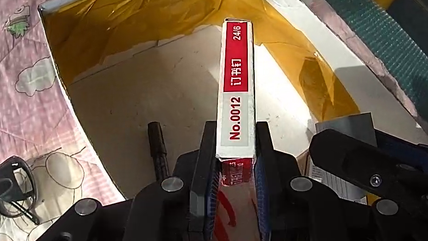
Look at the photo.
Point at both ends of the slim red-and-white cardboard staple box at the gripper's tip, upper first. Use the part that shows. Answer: 237,19 and 236,185
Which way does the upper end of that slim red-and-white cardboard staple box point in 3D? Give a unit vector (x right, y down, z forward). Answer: [0.04, -0.91, 0.41]
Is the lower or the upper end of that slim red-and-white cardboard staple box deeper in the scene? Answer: the upper end
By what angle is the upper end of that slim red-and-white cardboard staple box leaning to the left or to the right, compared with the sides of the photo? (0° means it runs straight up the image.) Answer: 0 deg
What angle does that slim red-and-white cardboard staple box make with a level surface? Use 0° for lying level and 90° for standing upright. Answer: 2 deg
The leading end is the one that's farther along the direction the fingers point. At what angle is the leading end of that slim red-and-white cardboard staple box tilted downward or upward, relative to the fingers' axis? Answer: upward by 38 deg
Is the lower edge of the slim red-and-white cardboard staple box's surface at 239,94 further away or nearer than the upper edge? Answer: nearer
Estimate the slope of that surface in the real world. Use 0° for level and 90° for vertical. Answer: 19 deg
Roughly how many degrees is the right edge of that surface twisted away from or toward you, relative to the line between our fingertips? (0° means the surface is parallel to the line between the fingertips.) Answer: toward me by 2 deg
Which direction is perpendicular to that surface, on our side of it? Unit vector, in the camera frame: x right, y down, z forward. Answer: [-0.09, -0.43, -0.90]
